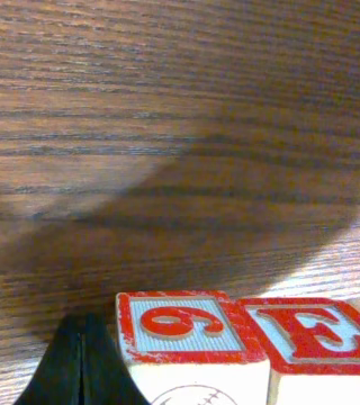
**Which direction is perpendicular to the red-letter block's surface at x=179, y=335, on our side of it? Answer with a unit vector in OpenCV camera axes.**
[0.07, -0.94, -0.33]

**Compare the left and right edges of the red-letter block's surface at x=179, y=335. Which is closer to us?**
left

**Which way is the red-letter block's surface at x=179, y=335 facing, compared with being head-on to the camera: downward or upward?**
up

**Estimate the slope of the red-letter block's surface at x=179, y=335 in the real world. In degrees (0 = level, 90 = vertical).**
84°

